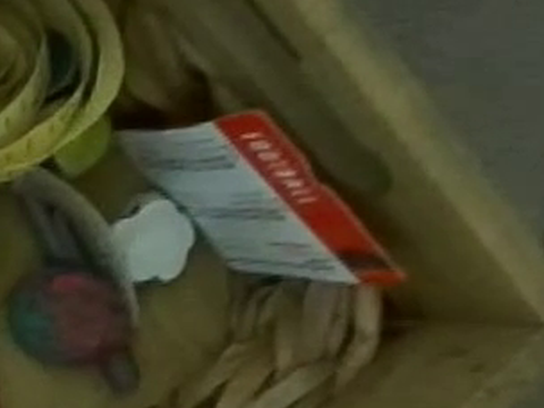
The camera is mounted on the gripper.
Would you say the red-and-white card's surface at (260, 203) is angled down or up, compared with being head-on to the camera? down
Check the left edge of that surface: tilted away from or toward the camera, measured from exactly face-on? away
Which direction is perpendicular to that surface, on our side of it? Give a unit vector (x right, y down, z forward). [-0.61, 0.71, -0.36]
